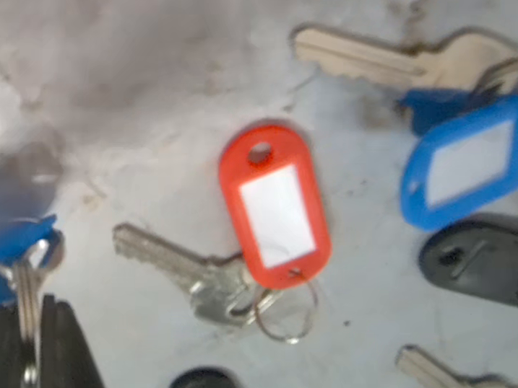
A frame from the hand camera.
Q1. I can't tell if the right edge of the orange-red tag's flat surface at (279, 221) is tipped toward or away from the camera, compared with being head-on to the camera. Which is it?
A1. Away.

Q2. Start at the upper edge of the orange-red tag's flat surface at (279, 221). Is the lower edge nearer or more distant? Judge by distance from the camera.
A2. More distant.

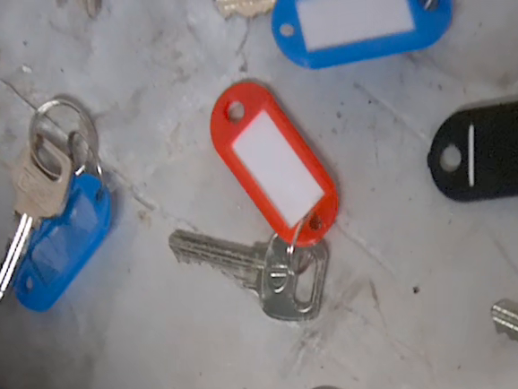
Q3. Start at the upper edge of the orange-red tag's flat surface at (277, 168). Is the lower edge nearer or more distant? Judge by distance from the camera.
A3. Nearer.

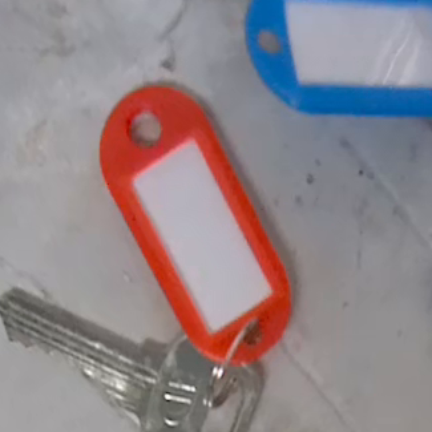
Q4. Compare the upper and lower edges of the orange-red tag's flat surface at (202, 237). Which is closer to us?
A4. Lower.

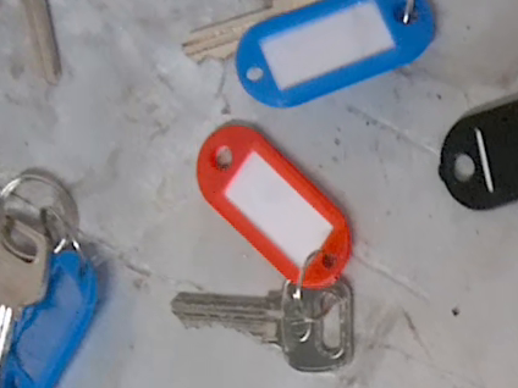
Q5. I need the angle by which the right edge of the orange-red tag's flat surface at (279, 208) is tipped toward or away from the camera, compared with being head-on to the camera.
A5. Toward by 32°.

